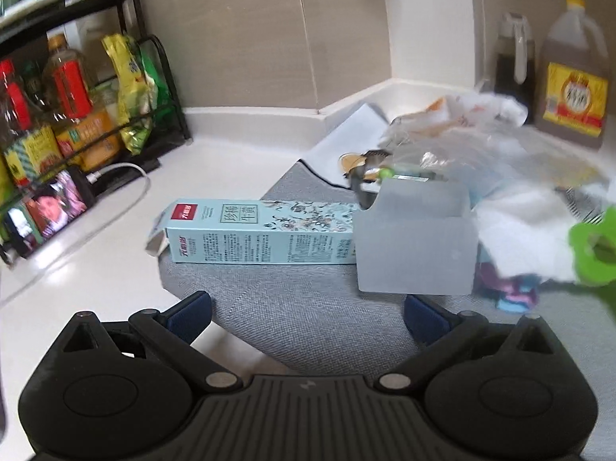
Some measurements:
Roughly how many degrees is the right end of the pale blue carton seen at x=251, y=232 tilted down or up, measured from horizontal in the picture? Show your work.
Ends: right x=357, y=232; left x=146, y=232
Result: 0°.
